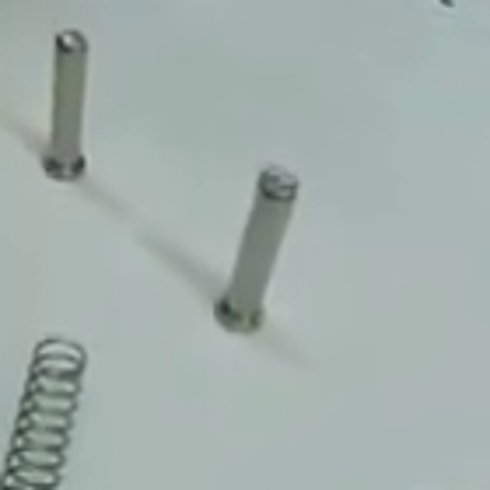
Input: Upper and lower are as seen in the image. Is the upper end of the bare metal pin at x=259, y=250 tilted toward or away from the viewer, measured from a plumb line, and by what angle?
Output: toward the viewer by 1°
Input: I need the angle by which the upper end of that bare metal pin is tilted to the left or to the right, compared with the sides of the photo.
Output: to the right by 18°
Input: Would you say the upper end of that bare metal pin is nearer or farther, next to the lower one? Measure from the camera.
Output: nearer
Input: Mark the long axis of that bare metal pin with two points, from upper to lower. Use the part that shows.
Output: x=284, y=169 and x=231, y=330
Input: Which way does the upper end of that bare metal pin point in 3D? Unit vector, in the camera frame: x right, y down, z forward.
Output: [0.21, -0.70, -0.69]
